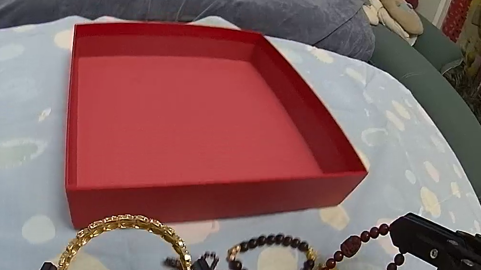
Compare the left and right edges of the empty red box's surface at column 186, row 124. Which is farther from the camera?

Right.

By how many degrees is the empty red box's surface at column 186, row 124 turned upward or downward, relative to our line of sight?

Up by 48°.

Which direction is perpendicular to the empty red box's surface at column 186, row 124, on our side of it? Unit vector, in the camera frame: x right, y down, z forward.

(0.33, -0.71, -0.63)

